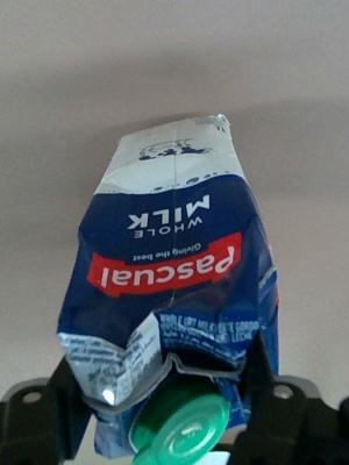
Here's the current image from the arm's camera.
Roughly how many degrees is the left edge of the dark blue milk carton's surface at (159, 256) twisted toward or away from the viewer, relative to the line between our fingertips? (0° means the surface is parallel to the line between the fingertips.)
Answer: 5 degrees away
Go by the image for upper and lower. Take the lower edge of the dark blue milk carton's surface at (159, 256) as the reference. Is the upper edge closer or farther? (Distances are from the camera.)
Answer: Farther
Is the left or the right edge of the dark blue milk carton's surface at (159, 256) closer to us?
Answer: Right
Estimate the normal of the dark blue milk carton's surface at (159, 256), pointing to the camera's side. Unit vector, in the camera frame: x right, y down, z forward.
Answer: [-0.13, -0.73, -0.67]
